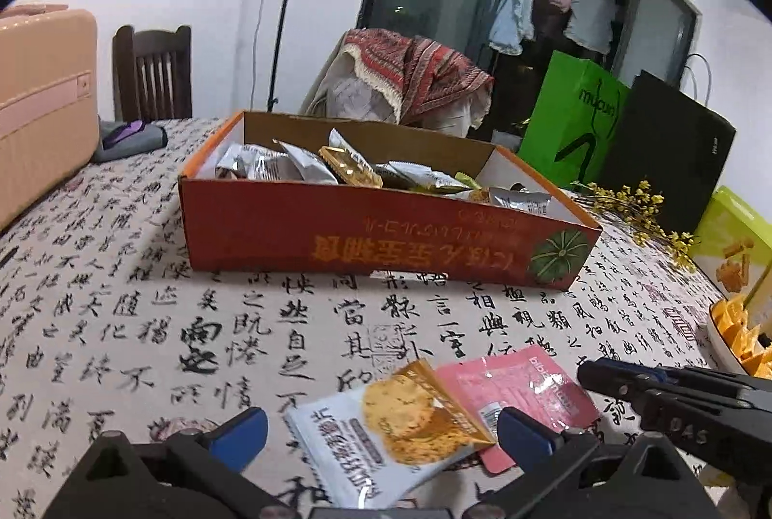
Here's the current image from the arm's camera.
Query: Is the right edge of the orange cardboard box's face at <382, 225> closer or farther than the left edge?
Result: Farther
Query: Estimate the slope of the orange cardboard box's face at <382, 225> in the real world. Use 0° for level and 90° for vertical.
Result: 87°
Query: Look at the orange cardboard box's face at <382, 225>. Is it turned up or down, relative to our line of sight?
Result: Down
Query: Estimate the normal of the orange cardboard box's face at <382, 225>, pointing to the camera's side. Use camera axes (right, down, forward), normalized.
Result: [0.17, 0.61, -0.77]
